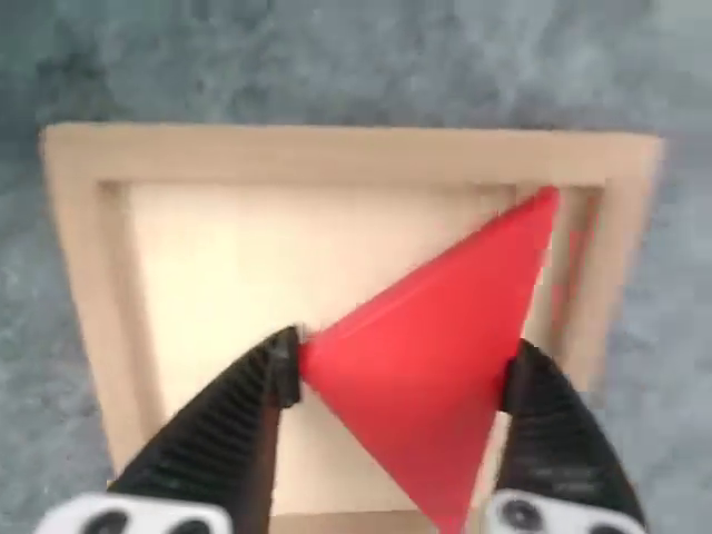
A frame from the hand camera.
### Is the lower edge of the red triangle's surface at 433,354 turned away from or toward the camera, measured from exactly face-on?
Away.

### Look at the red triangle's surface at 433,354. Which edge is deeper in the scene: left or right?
Right.

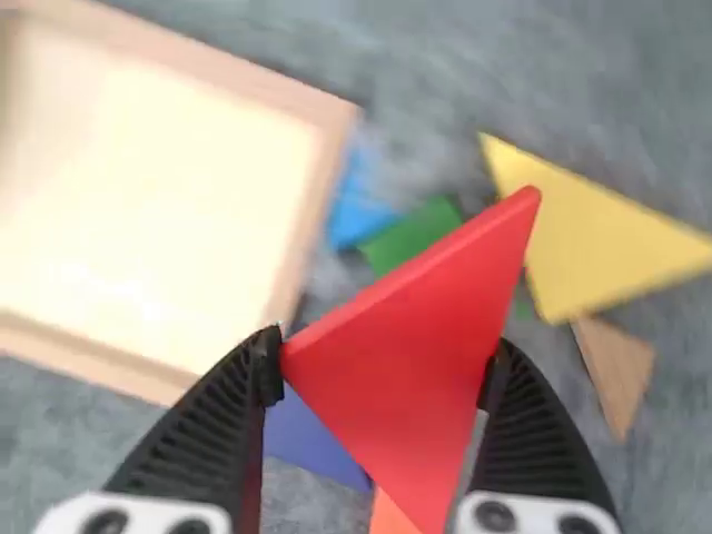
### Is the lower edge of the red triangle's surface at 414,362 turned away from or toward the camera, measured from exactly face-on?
Away.

